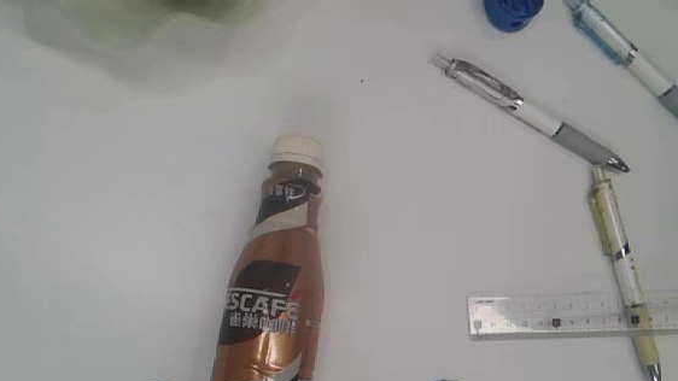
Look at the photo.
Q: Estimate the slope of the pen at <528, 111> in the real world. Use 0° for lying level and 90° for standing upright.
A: 1 degree.
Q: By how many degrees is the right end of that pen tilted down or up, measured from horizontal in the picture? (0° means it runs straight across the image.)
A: Down by 32 degrees.
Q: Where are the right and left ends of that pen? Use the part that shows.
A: <626, 173> and <436, 53>
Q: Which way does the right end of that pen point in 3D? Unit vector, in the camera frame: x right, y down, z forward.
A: (0.85, 0.53, 0.02)
